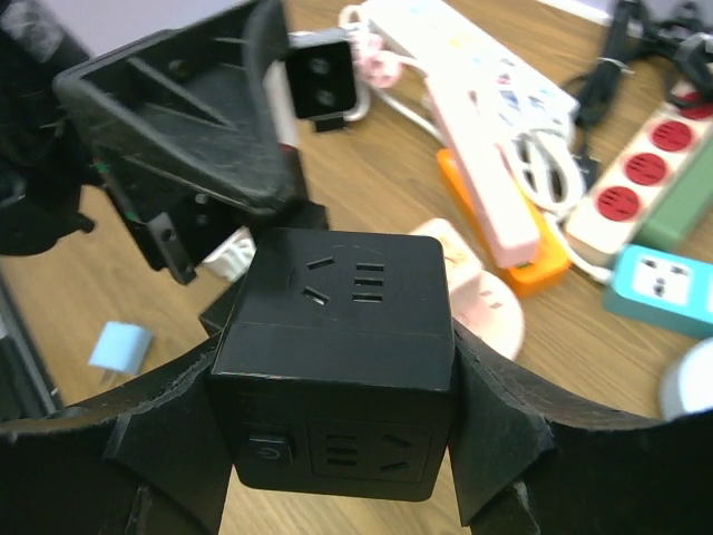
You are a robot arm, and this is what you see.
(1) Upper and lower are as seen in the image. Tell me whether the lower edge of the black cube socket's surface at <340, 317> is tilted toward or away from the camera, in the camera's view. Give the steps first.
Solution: Normal (right, down, forward): x=0.00, y=-0.73, z=-0.68
Result: Toward.
